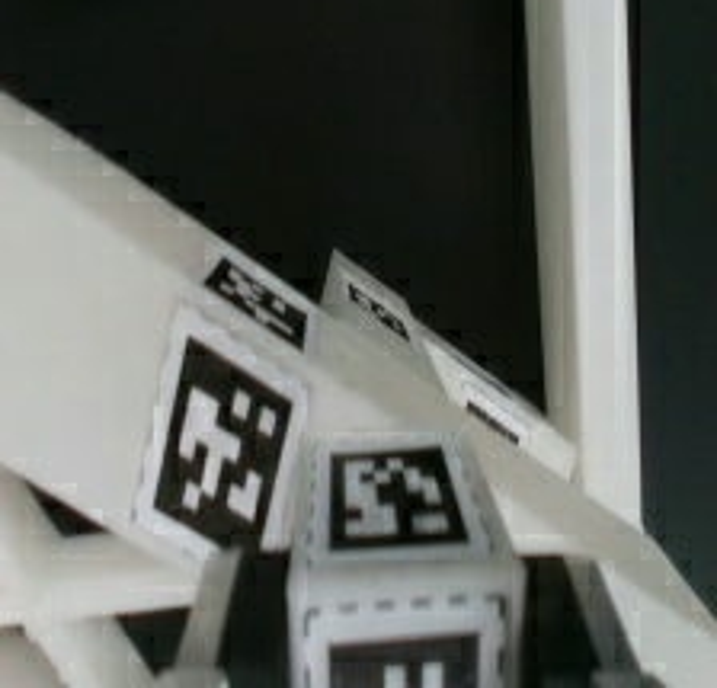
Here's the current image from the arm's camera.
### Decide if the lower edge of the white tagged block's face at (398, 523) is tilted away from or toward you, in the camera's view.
toward

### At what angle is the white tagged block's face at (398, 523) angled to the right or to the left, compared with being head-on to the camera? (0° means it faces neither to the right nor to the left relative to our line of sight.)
3° right

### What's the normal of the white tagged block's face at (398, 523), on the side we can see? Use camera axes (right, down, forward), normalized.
x=-0.01, y=-0.94, z=-0.34

